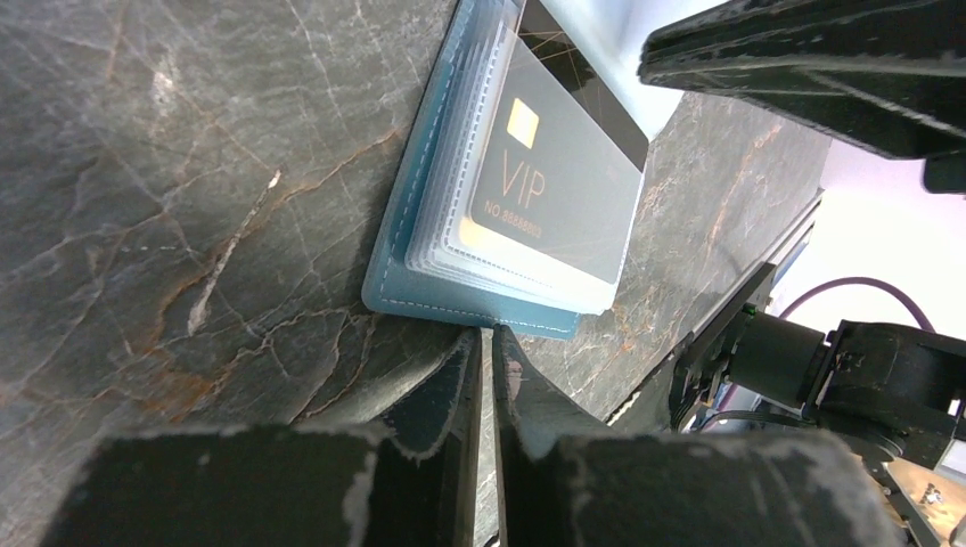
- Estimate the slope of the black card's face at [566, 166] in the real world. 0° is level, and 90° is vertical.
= 8 degrees
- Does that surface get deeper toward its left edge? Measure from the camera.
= no
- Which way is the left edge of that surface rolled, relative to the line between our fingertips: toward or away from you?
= toward me
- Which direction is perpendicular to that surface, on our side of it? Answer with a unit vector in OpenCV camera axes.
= (0.76, 0.18, -0.63)
